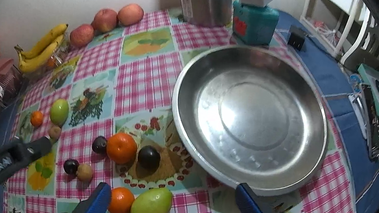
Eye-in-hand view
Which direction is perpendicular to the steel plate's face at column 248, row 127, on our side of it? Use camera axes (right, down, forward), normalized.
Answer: [-0.06, -0.54, -0.84]
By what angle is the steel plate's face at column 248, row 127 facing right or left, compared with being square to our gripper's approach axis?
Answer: 12° left
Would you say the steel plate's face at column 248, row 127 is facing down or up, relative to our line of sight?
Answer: up
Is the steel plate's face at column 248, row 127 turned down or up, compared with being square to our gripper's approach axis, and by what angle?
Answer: 36° up
